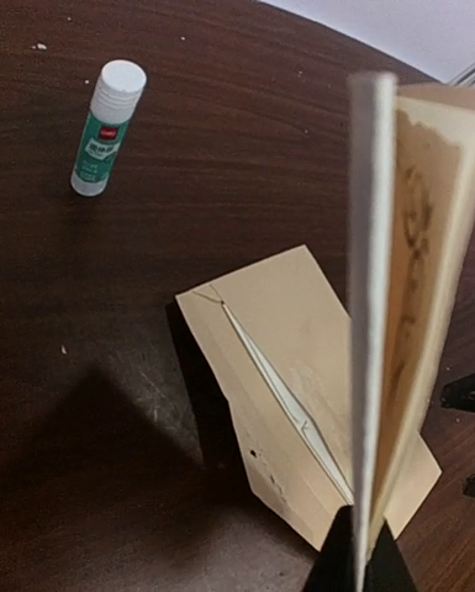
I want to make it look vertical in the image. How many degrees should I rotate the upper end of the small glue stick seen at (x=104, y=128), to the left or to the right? Turn it left by 19 deg
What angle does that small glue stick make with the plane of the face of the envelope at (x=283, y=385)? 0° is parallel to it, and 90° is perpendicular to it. 88 deg
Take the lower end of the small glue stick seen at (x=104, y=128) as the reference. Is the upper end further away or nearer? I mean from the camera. Nearer
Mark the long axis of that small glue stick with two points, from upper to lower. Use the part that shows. (x=129, y=61) and (x=84, y=196)
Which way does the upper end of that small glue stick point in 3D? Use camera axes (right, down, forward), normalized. [0.43, -0.41, -0.80]
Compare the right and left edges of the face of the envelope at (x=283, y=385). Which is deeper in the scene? Right
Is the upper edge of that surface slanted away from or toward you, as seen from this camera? Away
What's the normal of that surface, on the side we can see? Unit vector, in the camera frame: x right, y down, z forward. [0.43, -0.39, -0.81]
